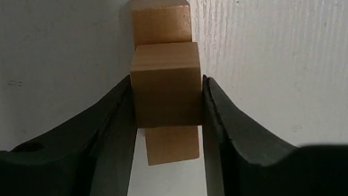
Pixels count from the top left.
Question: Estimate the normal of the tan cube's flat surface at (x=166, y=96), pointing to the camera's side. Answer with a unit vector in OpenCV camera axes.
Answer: [-0.02, 0.50, -0.87]

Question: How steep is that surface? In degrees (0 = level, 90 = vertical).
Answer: 10 degrees

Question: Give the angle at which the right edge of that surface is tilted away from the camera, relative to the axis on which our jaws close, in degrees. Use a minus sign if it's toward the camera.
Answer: 1

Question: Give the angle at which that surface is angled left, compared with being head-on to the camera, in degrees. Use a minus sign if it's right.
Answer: 3

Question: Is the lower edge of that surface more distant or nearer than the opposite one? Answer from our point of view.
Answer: More distant

